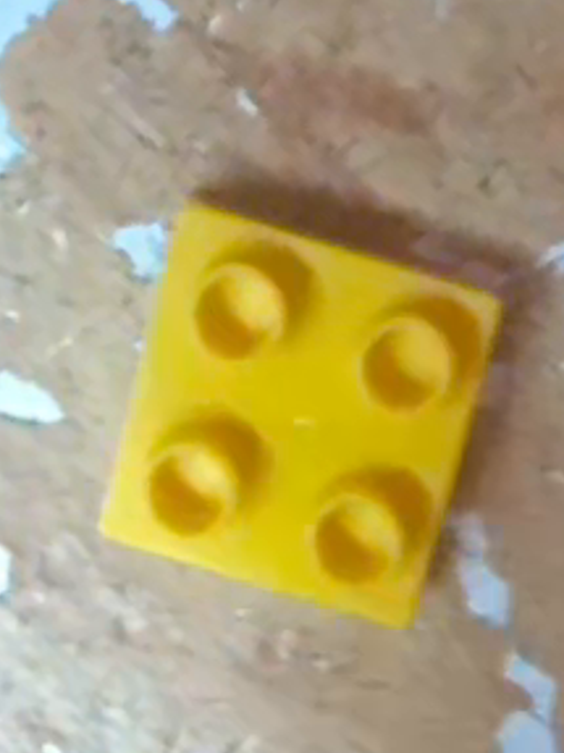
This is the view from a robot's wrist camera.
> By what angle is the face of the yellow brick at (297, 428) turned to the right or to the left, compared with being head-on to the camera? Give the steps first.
Normal (right, down, forward): (0.01, 0.16, -0.99)
Result: 1 deg right
